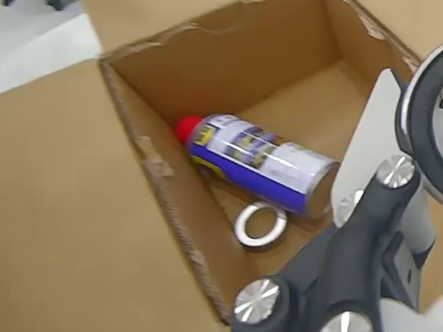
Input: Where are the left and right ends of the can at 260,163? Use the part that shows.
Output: 178,122 and 333,199
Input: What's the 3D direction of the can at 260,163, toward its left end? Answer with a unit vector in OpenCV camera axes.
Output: (-0.66, -0.43, 0.61)
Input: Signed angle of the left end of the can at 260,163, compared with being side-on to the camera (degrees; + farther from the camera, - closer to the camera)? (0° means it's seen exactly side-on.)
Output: 36
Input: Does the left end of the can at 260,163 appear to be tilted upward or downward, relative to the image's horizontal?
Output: up
